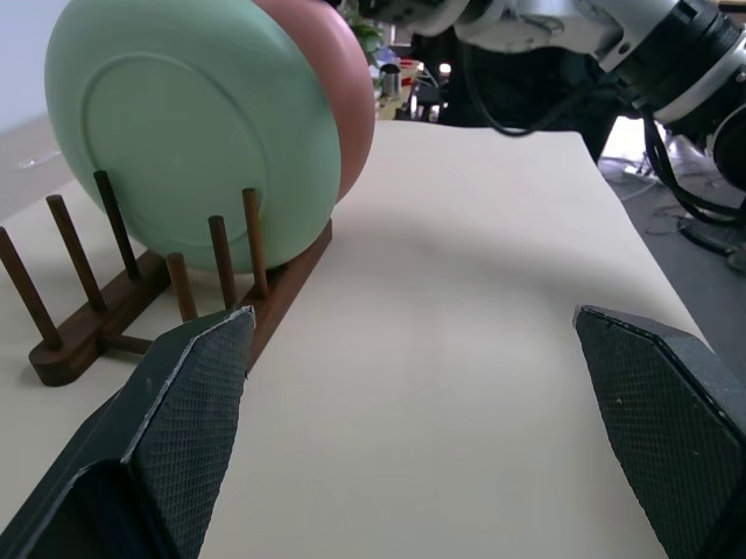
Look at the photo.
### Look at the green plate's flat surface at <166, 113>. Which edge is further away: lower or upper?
The lower edge

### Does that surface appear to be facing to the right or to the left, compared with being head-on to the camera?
To the left

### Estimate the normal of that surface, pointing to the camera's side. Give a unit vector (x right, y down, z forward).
(-0.23, 0.55, -0.80)

